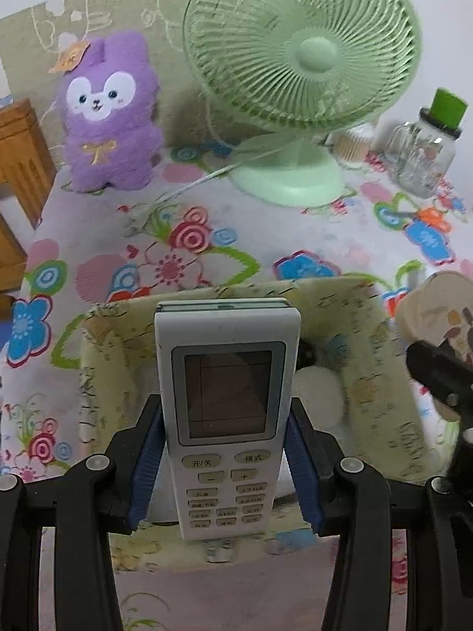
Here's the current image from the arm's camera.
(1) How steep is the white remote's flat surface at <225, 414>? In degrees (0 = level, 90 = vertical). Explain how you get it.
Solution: Normal (right, down, forward): x=0.15, y=0.32, z=-0.94
Up: x=0.06, y=-0.50, z=-0.86
Result: 49 degrees.
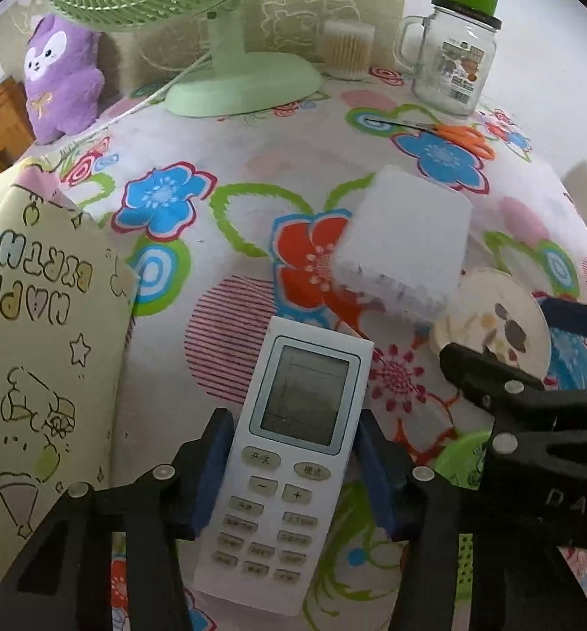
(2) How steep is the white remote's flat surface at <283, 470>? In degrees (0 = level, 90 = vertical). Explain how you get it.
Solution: Normal (right, down, forward): x=0.01, y=-0.41, z=-0.91
Up: x=-0.02, y=-0.41, z=-0.91
Result: 2 degrees.
